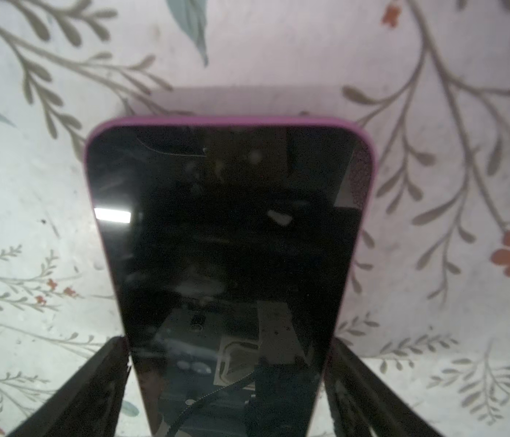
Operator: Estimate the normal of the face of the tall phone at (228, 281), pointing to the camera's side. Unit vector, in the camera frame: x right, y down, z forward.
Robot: [0.04, 0.46, -0.89]
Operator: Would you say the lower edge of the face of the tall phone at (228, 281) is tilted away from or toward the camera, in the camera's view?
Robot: away from the camera
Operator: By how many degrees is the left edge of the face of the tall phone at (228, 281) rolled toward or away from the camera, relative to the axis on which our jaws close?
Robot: away from the camera by 4 degrees
